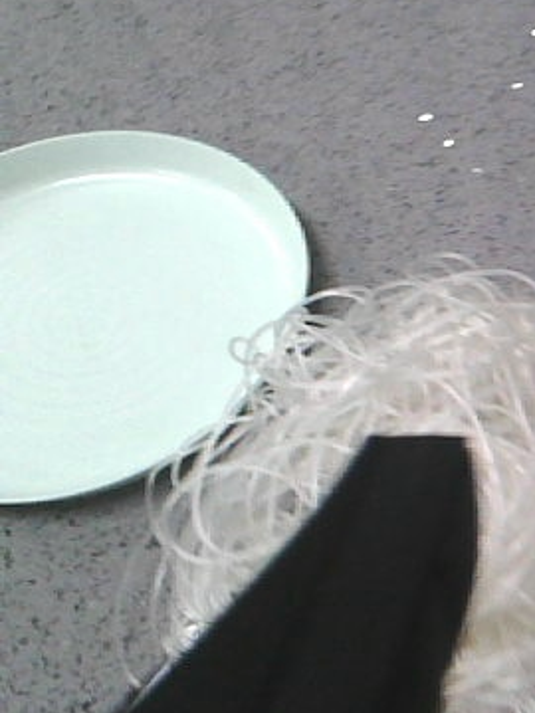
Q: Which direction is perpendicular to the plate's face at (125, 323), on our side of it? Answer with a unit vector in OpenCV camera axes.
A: [-0.20, -0.51, -0.84]
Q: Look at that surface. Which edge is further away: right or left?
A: Left
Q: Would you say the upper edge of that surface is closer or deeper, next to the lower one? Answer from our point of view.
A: Deeper
